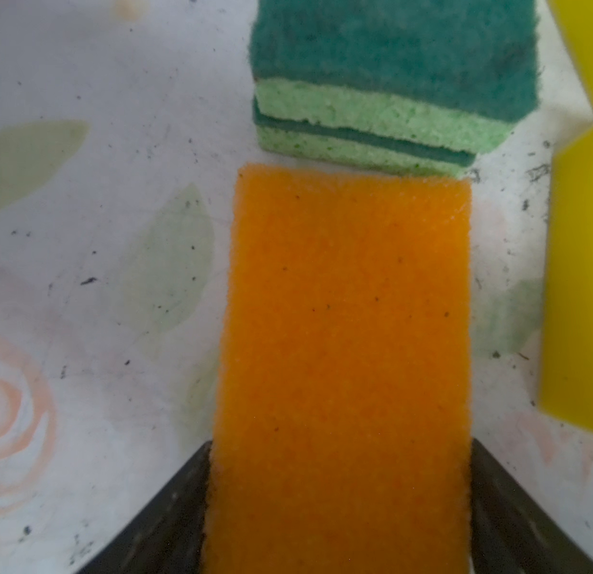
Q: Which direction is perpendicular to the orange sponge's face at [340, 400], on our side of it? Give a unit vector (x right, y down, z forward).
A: x=-0.09, y=-0.09, z=-0.99
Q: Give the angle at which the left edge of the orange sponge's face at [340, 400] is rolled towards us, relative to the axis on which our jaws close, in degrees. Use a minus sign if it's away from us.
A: 2
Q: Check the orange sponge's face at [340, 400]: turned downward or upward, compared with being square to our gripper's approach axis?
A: up
